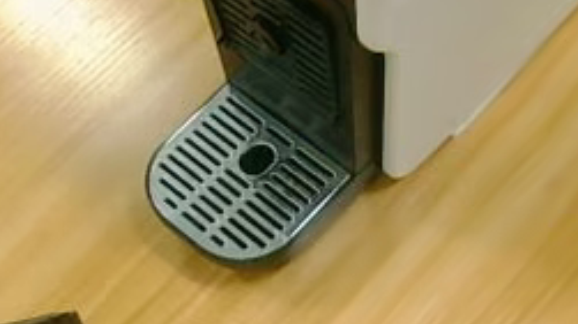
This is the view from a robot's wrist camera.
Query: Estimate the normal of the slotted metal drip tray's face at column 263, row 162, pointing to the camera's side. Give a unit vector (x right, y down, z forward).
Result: (-0.09, -0.54, -0.84)
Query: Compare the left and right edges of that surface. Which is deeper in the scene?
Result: the left edge
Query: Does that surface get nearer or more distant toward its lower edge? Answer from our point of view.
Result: nearer
